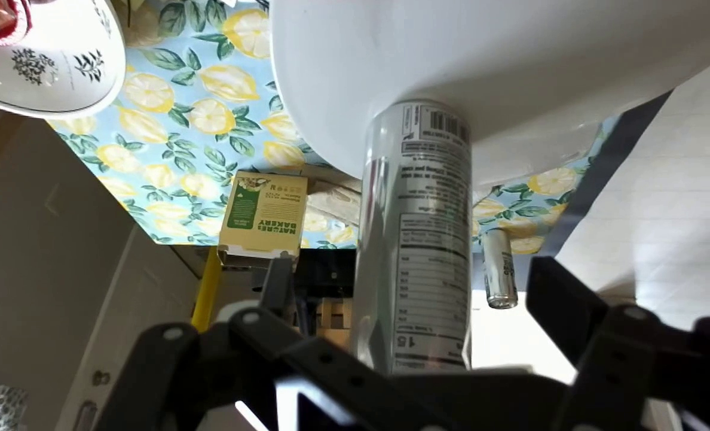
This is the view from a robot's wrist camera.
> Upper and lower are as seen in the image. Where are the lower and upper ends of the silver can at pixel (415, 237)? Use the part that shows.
(408, 375) and (421, 101)
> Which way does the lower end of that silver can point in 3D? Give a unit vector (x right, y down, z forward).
x=-0.11, y=0.87, z=-0.47
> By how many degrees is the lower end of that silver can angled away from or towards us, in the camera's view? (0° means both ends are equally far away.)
towards us by 29°
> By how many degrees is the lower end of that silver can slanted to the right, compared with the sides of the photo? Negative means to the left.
-3
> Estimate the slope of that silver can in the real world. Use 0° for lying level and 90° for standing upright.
85°
